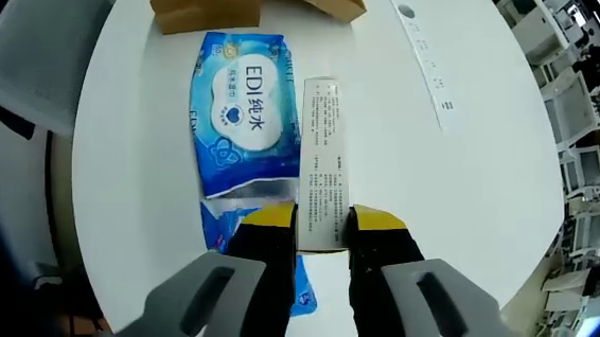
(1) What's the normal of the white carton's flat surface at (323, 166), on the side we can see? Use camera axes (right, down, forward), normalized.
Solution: (-0.07, -0.34, -0.94)
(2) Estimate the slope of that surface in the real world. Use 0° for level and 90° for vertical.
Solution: 19°.
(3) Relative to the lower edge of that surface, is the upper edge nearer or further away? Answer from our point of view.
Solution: Further away.
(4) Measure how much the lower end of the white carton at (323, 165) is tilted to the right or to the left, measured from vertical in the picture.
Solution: 0°.
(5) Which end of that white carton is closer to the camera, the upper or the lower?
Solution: The lower end.
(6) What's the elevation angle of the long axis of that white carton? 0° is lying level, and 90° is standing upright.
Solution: 13°.
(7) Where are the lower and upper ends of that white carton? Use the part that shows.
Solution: (323, 251) and (322, 77)
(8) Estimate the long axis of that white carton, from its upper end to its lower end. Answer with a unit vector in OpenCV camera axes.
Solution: (-0.05, 0.94, -0.35)
